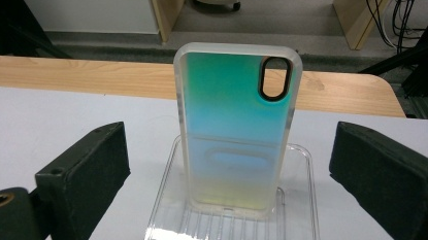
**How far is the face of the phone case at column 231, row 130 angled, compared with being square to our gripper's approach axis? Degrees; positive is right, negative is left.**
-10

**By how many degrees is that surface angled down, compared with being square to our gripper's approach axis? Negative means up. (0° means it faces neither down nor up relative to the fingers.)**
16

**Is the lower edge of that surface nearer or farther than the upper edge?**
farther

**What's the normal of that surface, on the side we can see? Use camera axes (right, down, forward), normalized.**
(-0.14, 0.57, -0.81)

